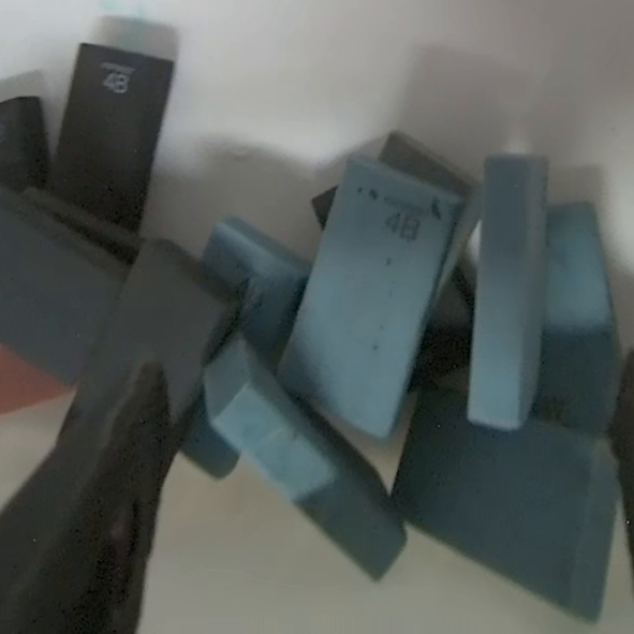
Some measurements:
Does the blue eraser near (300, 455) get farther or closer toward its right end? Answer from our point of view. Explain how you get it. Ends: right (399, 553); left (209, 364)
Axis, left to right (right, down, forward): (0.71, 0.63, 0.31)
Result: farther
